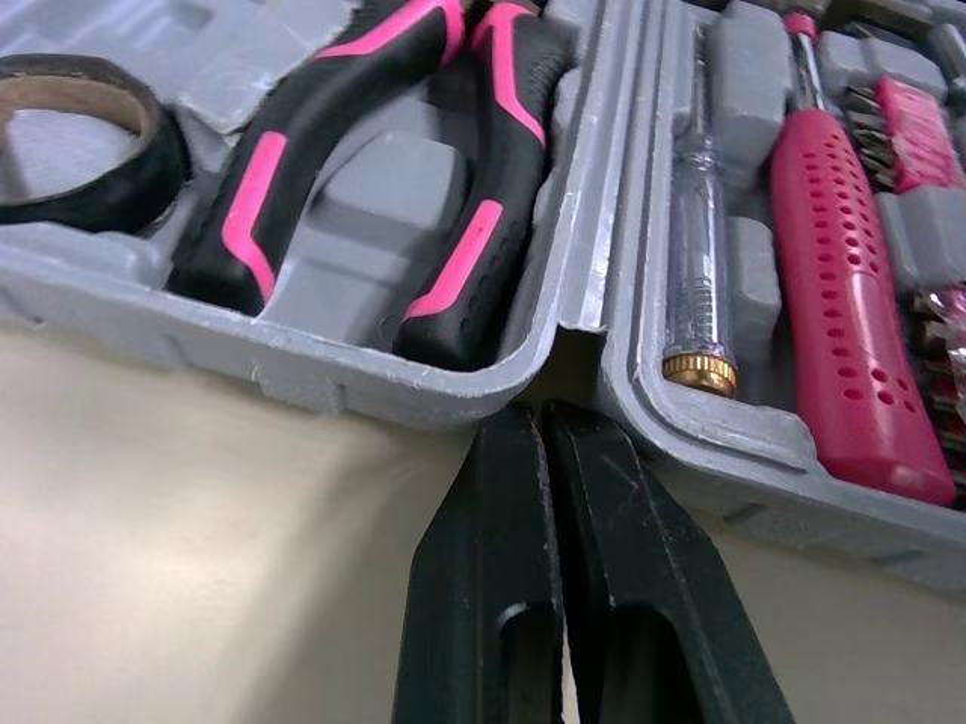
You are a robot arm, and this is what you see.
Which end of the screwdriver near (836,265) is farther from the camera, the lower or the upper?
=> Upper.
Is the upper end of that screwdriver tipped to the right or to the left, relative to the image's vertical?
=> Left.
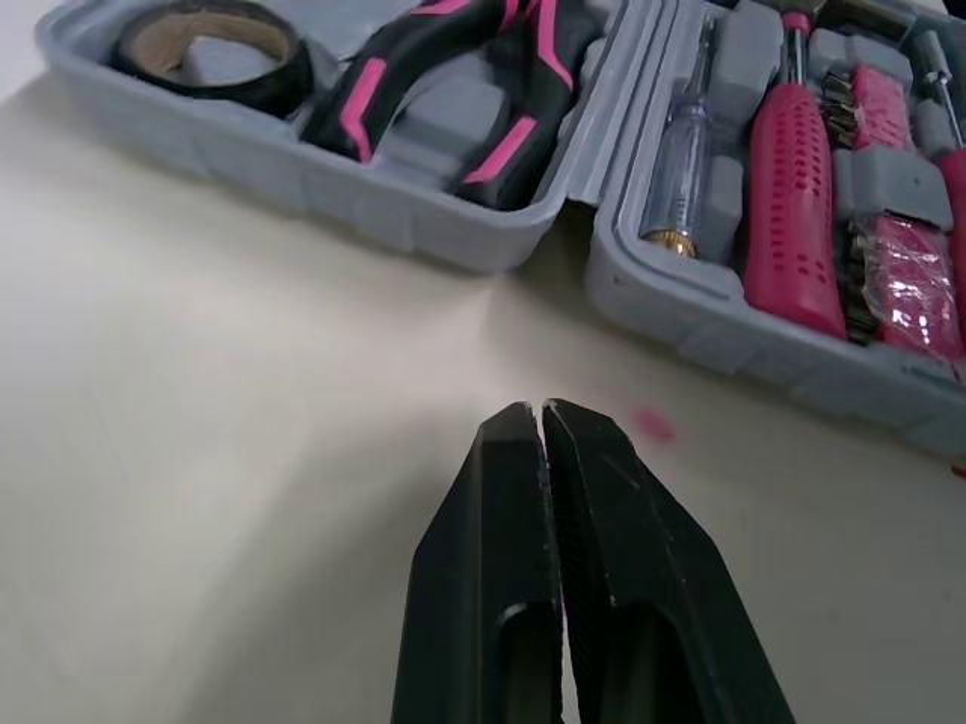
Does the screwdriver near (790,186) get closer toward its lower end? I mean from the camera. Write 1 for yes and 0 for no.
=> 1
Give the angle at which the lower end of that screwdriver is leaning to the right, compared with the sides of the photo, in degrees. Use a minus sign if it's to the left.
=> -1
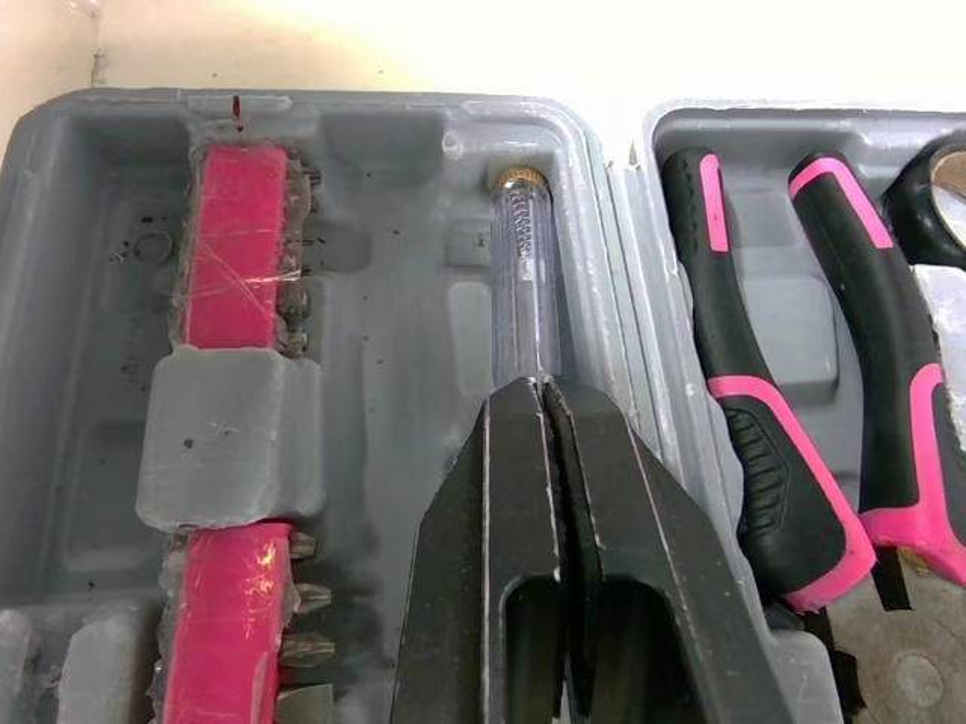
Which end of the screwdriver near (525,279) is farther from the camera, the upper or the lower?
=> Upper.
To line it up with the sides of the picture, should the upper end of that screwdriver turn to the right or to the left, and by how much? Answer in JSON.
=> {"turn": "right", "degrees": 1}
